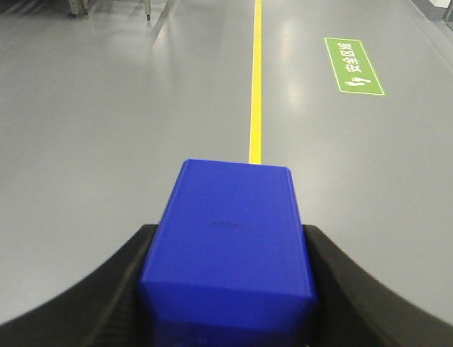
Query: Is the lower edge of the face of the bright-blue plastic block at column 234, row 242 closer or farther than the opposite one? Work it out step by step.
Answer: Normal (right, down, forward): [0.06, -0.89, -0.46]
Result: Closer.
